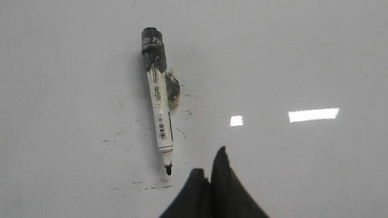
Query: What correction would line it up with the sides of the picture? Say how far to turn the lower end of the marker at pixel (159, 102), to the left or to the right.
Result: Turn it left by 7 degrees.
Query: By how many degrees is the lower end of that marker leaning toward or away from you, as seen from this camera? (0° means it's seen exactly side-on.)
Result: Toward by 7 degrees.
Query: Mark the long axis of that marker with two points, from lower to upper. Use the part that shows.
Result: (169, 175) and (150, 27)
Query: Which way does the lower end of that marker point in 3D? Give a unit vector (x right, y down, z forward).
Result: [0.13, 0.99, -0.09]
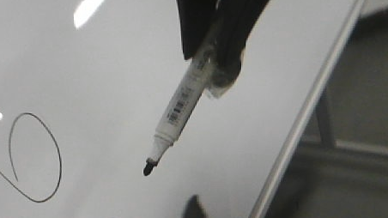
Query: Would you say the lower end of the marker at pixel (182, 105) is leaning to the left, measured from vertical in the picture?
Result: Yep.
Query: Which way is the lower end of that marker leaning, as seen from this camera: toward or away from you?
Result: Toward.
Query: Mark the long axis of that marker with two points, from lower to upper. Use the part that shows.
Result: (145, 175) and (220, 30)
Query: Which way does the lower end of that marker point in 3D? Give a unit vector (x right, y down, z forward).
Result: [-0.44, 0.86, -0.26]
